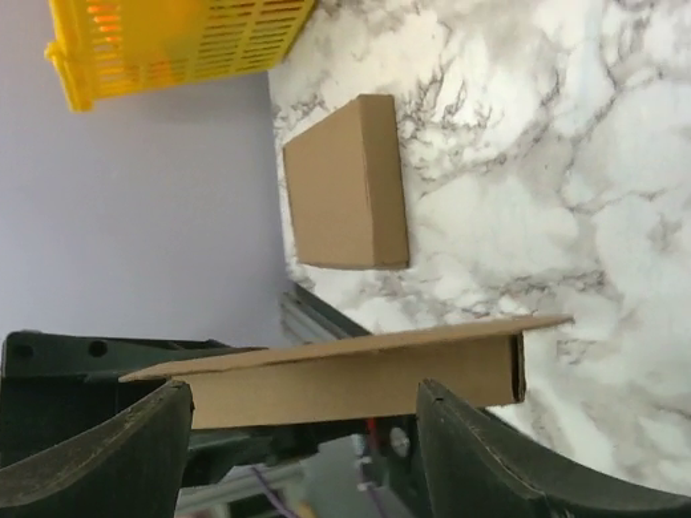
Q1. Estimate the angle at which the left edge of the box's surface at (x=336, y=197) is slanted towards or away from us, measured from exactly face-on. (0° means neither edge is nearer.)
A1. 66° away

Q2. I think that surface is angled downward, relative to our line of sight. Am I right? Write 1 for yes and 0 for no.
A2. 1

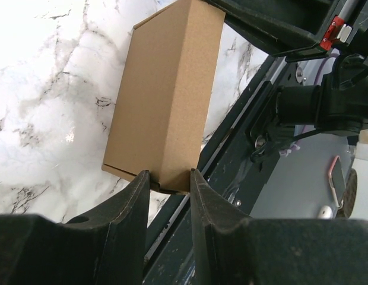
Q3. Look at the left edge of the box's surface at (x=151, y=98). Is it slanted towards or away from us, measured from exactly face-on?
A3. Away

